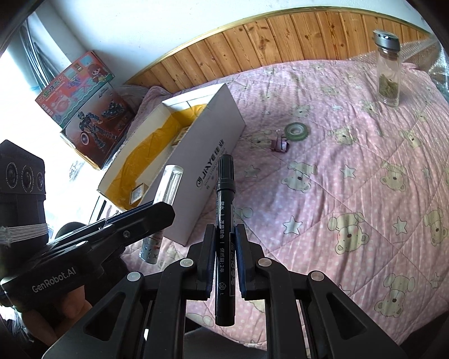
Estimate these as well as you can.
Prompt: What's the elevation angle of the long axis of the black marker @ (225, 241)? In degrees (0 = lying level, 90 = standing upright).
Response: 4 degrees.

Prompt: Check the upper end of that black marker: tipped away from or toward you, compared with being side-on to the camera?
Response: Away from me.

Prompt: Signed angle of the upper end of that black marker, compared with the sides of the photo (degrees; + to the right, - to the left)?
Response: 0

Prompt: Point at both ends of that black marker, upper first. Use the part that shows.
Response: (225, 154) and (224, 326)

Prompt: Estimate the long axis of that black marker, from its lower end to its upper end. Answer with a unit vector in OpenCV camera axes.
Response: [0.01, -0.84, 0.55]

